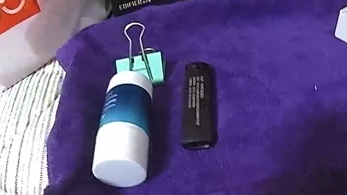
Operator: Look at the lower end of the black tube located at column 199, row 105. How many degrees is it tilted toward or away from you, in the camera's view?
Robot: 43 degrees toward me
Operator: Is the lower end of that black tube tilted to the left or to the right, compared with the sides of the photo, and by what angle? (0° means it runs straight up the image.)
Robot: 1 degree to the right
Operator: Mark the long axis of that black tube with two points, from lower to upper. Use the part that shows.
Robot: column 200, row 149 and column 199, row 62
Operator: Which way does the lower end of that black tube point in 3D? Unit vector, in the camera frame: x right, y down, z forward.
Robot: x=-0.04, y=0.72, z=-0.69
